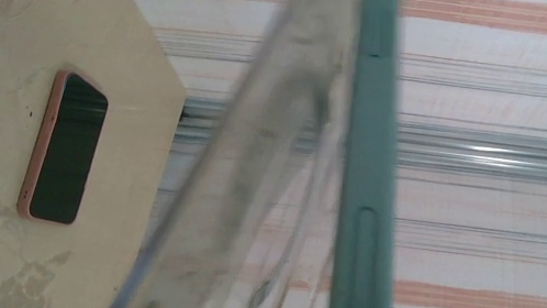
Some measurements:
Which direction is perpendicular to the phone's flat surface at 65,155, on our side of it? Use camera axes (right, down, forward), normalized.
(0.97, 0.11, -0.23)
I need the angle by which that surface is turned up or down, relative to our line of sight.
down by 10 deg
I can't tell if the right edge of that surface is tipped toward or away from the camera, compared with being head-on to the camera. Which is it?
away from the camera
